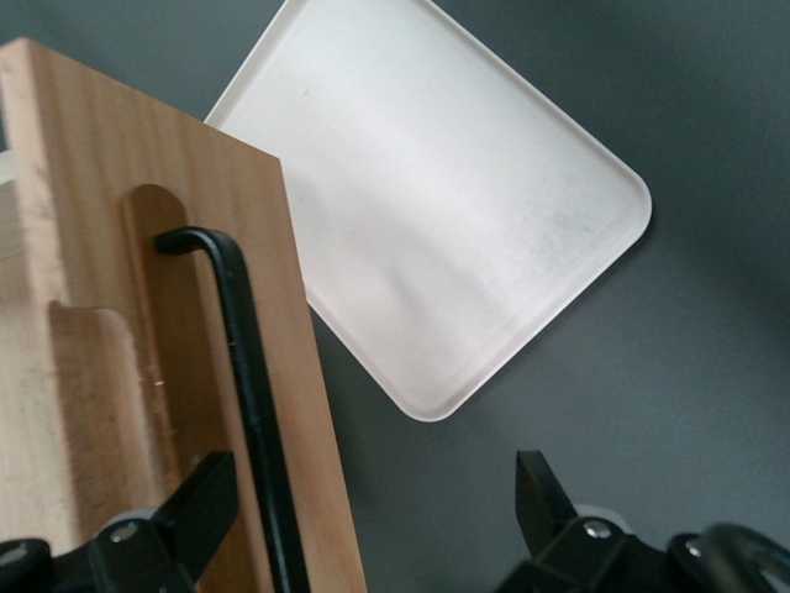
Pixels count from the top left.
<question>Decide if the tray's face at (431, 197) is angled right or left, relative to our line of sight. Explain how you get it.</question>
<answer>Normal (right, down, forward): x=-0.37, y=0.05, z=-0.93
Result: Left.</answer>
